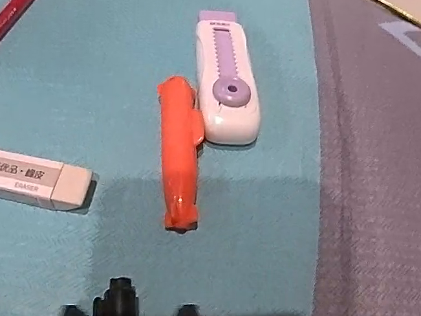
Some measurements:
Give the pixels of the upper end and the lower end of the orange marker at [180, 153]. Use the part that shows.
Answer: [177, 76] and [182, 230]
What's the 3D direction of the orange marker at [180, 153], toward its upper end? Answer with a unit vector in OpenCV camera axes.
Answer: (-0.06, -0.87, 0.49)
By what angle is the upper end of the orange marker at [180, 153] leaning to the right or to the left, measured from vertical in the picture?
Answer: 2° left
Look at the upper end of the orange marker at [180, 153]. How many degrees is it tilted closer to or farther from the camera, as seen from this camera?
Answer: 31° farther
